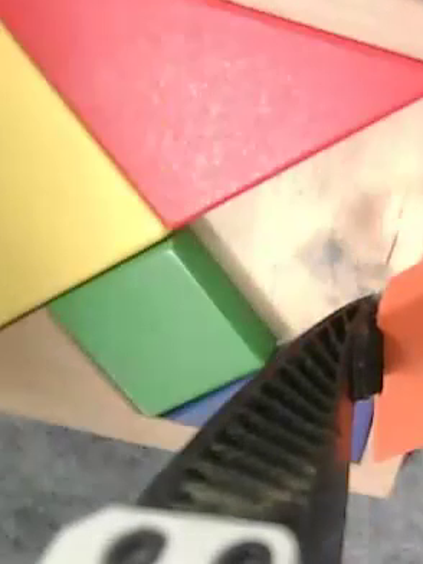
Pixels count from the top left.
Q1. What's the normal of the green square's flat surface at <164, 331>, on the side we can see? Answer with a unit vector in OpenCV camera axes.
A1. [-0.38, 0.47, -0.79]

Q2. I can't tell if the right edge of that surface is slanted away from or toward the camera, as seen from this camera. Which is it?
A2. Toward

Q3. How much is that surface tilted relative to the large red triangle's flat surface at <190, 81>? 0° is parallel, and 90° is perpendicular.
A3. 2 deg

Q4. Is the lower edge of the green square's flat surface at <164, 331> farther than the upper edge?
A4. Yes

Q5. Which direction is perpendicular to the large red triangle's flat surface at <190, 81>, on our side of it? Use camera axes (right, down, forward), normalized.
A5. [-0.37, 0.45, -0.81]

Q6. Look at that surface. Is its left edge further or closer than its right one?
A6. Further

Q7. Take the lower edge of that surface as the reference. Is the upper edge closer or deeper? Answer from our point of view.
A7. Closer

